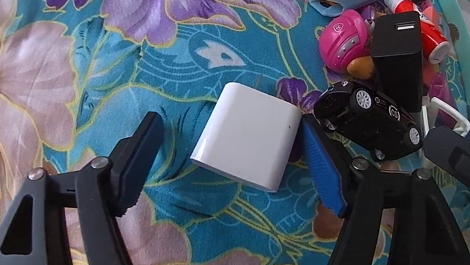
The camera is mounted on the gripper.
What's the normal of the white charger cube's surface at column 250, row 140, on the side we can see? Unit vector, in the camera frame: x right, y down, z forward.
(0.09, -0.23, -0.97)

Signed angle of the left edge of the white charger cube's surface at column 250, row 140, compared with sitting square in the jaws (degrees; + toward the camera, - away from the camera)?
3

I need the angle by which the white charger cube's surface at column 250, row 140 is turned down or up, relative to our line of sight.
up by 11°

